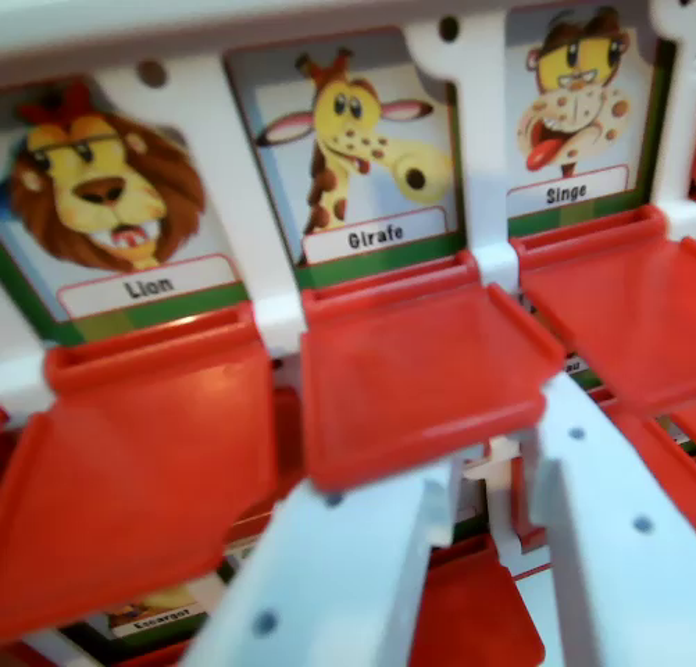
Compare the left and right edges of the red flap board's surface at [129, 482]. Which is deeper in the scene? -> left
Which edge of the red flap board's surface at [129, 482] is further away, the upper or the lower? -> upper
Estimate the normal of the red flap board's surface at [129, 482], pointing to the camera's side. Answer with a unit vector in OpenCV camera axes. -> [-0.22, -0.78, -0.59]
